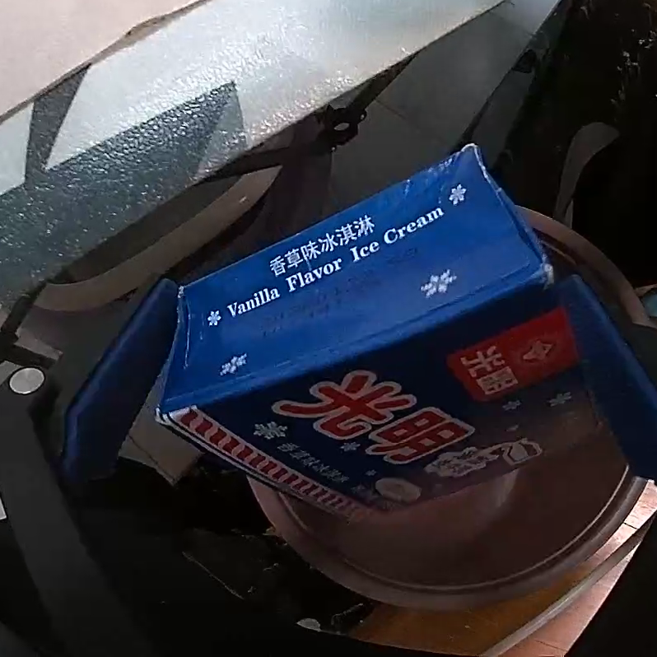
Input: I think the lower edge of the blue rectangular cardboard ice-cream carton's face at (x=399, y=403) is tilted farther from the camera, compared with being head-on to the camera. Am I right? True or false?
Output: True
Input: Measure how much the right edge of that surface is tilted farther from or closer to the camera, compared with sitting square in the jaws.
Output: 5 degrees farther
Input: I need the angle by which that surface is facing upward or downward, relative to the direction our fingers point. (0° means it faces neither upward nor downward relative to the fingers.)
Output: 14 degrees down
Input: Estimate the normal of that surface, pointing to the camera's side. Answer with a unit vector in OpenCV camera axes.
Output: x=0.05, y=0.78, z=-0.63
